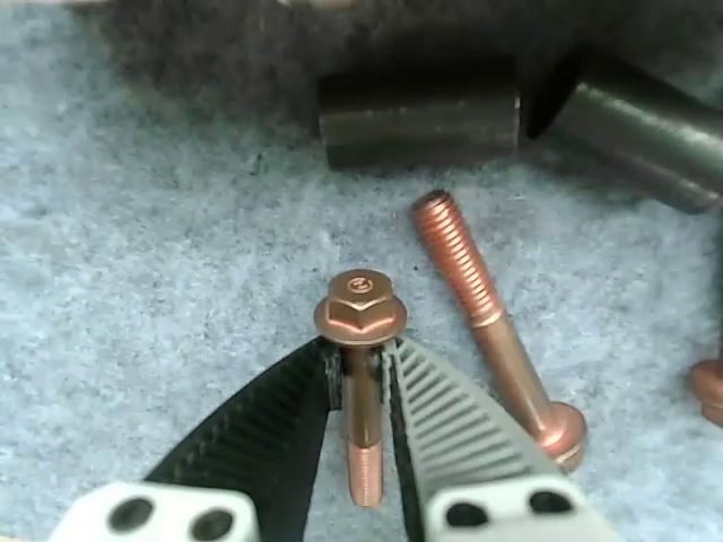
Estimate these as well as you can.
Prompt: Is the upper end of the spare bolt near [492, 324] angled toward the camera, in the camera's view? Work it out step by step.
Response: Ends: upper [426, 194]; lower [566, 471]
Axis, lower to upper (right, down, forward): x=-0.48, y=-0.83, z=-0.28
Result: yes

